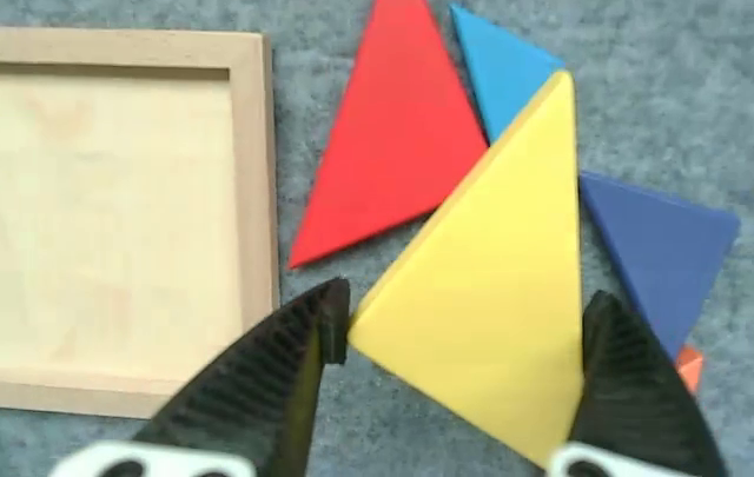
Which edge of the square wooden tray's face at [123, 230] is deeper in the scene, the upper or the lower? Lower
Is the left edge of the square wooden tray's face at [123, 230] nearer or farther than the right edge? Farther
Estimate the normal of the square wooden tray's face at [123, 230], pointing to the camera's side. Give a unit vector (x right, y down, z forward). [-0.12, 0.32, -0.94]
